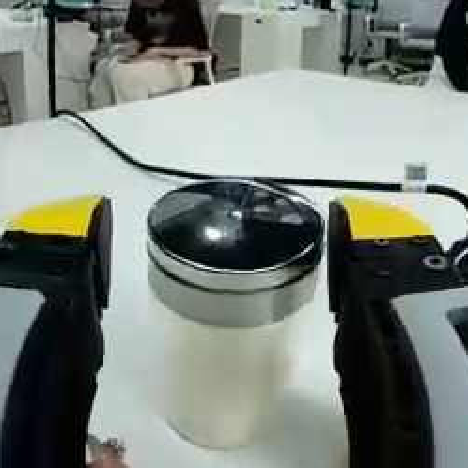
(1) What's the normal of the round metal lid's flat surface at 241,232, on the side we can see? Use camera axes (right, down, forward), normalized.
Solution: [0.02, -0.77, -0.64]
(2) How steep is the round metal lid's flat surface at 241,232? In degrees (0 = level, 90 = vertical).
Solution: 5°
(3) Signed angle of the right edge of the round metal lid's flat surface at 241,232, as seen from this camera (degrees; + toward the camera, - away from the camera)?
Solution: -2
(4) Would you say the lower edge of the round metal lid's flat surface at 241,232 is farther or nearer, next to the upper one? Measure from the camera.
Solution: Nearer
